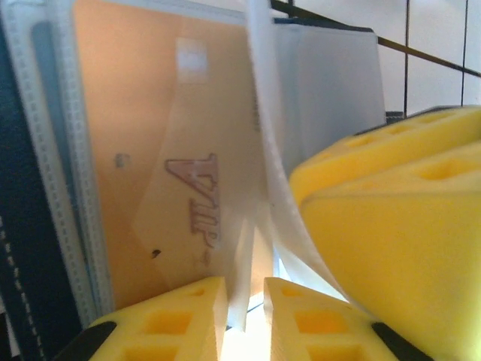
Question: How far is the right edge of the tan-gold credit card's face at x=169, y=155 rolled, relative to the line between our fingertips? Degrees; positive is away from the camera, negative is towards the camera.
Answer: 37

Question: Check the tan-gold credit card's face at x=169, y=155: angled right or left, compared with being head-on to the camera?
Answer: right

